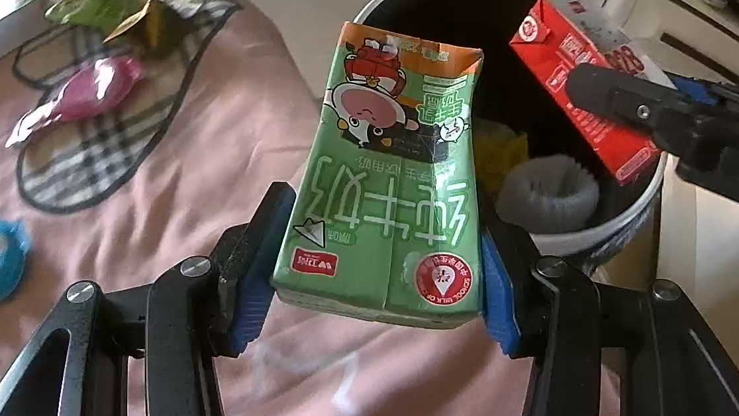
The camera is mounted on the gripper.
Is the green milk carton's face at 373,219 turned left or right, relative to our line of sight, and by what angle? 7° right
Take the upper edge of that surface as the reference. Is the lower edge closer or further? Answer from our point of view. closer
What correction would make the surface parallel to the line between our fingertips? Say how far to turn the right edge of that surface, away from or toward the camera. turn it 6° toward the camera
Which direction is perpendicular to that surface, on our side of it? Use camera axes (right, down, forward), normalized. [0.11, -0.39, -0.92]
